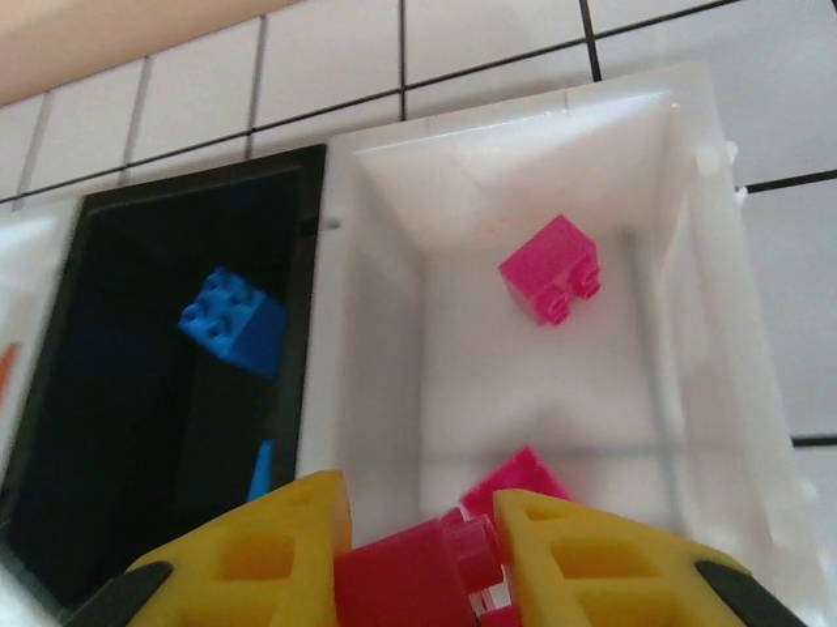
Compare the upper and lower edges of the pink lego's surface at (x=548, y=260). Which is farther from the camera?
Upper

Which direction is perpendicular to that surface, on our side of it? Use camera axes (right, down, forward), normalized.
x=-0.35, y=-0.26, z=-0.90

